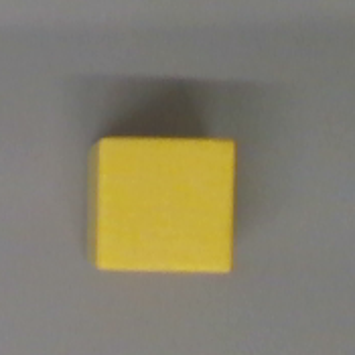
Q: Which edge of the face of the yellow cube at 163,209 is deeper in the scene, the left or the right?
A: The right edge
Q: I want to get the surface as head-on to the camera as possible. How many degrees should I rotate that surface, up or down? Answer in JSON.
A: {"turn": "up", "degrees": 3}
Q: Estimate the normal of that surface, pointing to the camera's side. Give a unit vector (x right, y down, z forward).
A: (0.16, 0.03, -0.99)
